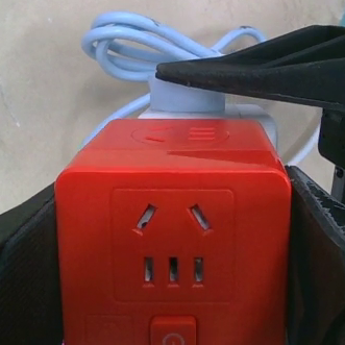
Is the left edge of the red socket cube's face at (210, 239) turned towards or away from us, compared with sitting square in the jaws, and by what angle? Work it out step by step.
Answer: Normal (right, down, forward): [-0.06, 0.25, -0.97]
Line between the fingertips: [1.00, 0.01, -0.07]
Result: 1 degree towards
